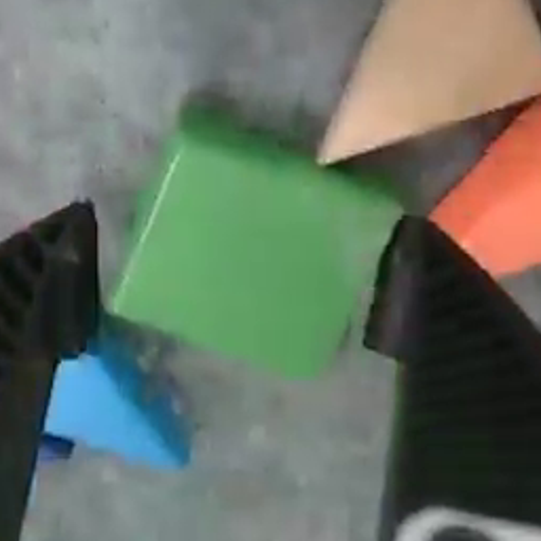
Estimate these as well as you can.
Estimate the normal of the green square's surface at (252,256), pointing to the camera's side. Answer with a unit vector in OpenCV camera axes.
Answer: [0.03, 0.62, -0.79]
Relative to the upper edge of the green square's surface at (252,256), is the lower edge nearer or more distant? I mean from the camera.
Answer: More distant
